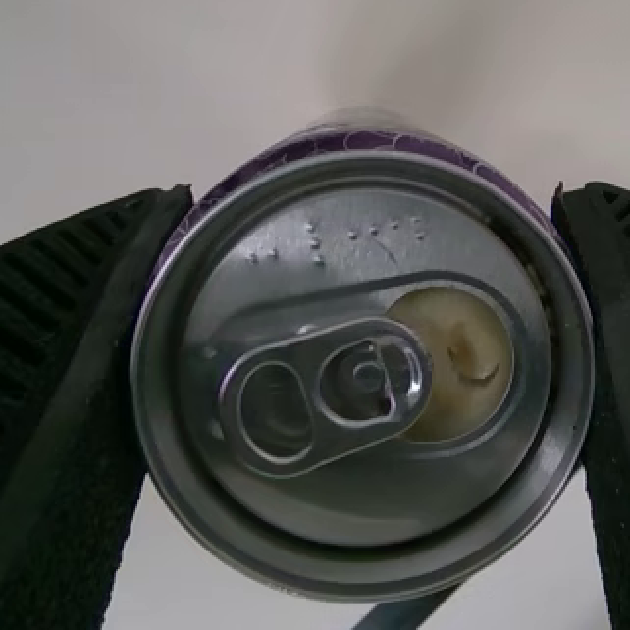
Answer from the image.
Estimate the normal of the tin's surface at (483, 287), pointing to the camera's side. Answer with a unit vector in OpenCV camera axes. (-0.10, 0.16, -0.98)
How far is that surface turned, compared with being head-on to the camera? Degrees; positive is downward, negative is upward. 7
